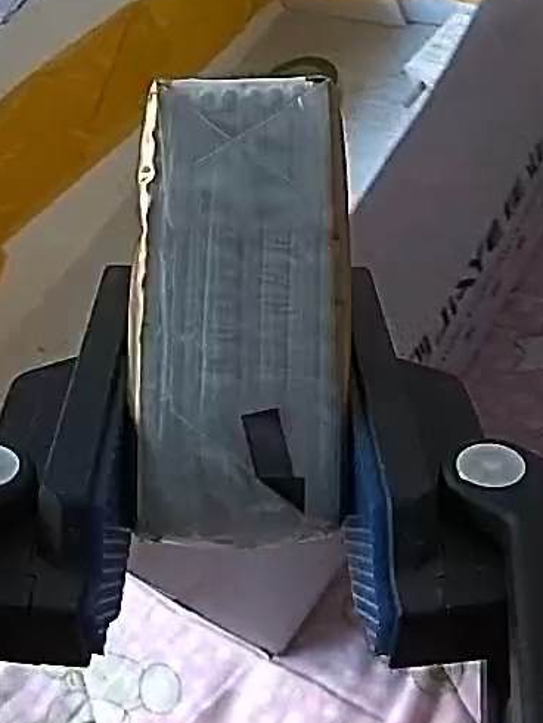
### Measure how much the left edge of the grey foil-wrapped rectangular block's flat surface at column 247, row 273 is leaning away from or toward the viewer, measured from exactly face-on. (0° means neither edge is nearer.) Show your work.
Normal (right, down, forward): [0.08, -0.16, -0.98]
Result: 3 deg toward.

